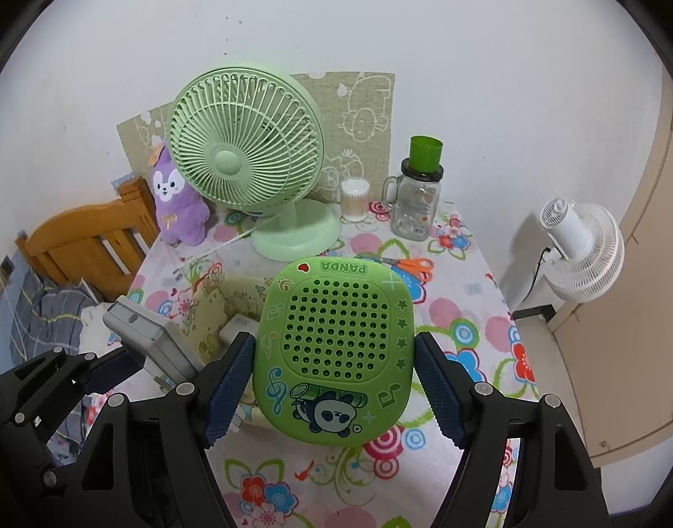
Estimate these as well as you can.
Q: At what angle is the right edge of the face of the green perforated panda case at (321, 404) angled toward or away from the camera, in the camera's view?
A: 3° toward.
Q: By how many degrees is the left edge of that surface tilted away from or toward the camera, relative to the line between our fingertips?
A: 0°.
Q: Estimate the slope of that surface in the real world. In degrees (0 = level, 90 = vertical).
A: 14°.
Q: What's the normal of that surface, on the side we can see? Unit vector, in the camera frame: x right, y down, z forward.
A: (0.01, -0.48, -0.88)
